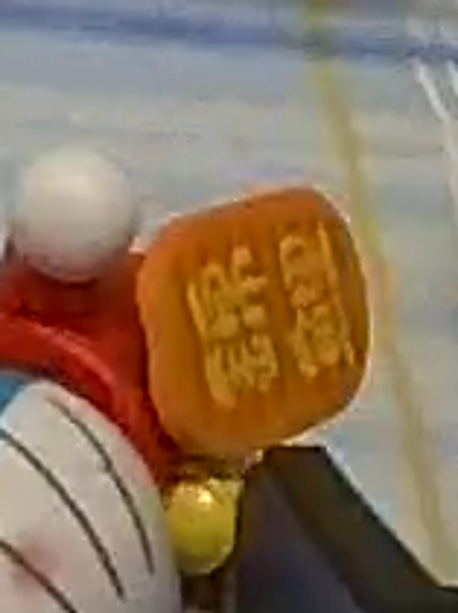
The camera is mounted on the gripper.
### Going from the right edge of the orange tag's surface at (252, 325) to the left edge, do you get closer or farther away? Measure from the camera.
Closer.

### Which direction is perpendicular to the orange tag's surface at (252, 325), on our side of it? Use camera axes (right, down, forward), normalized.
(0.62, -0.13, -0.77)

